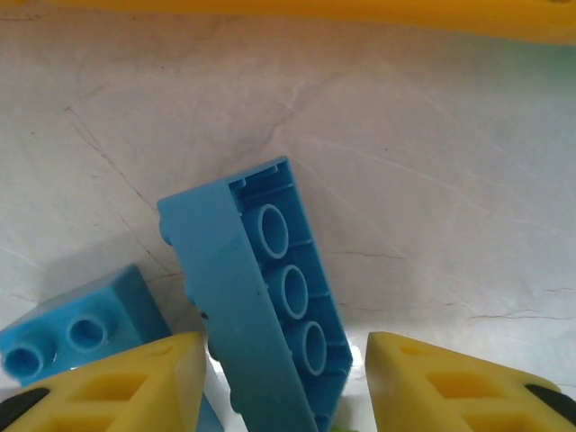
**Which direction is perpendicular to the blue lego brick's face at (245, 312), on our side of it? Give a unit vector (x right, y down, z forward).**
[-0.19, 0.17, -0.97]

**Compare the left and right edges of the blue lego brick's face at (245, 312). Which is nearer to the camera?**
right

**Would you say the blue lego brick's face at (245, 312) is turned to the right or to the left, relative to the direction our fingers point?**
left

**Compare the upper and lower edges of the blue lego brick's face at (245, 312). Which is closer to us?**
upper

